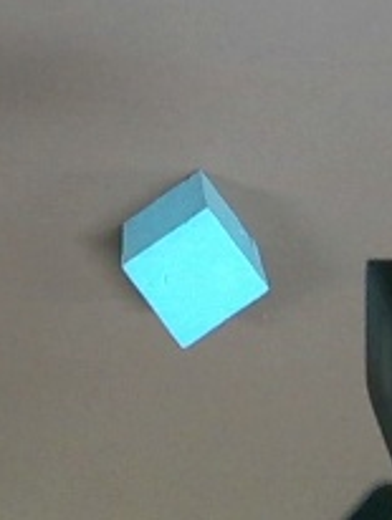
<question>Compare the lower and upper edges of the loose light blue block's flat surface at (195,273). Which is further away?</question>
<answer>the lower edge</answer>
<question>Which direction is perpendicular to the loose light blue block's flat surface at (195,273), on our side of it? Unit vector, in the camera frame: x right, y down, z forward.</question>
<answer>[0.02, 0.40, -0.92]</answer>
